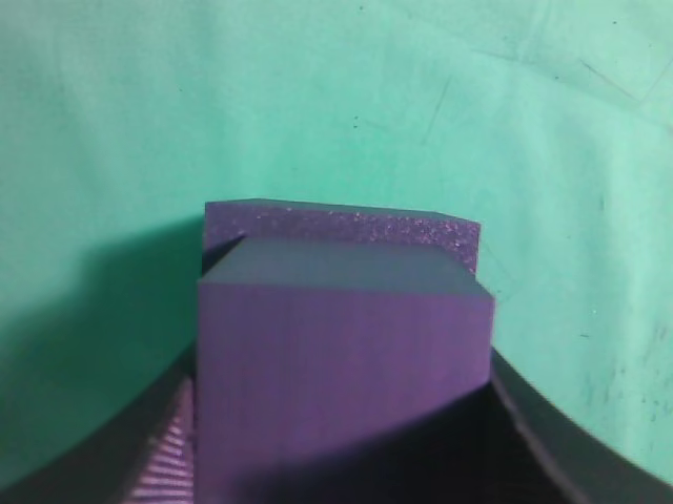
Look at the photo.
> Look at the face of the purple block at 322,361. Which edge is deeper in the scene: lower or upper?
The lower edge
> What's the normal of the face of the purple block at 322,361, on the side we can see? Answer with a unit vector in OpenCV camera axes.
(0.02, 0.21, -0.98)
